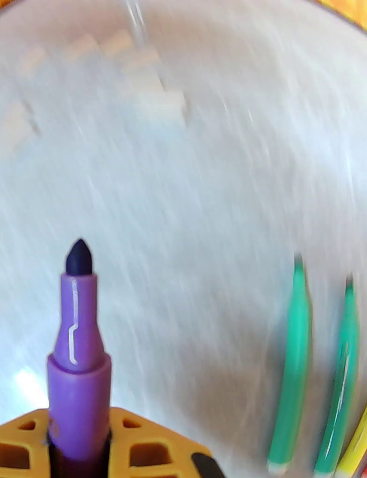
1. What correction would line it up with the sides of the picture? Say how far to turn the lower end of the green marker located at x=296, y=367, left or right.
Turn it right by 6°.
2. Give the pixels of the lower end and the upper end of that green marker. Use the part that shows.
x=273, y=474 and x=298, y=255
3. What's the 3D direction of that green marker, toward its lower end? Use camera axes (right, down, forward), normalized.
[-0.03, 0.93, -0.37]
